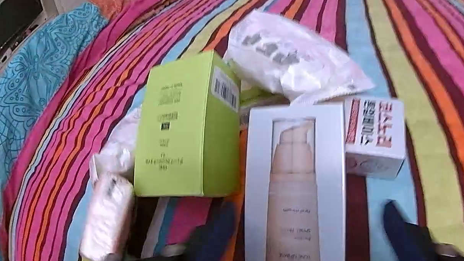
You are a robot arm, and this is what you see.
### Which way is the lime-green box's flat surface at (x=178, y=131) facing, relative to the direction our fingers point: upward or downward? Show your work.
Normal (right, down, forward): (-0.35, -0.38, -0.86)
Fingers: (0.32, -0.21, 0.92)
Result: up

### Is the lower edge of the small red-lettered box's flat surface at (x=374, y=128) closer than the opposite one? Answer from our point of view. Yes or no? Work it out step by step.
Normal (right, down, forward): (-0.28, -0.58, -0.76)
Result: yes

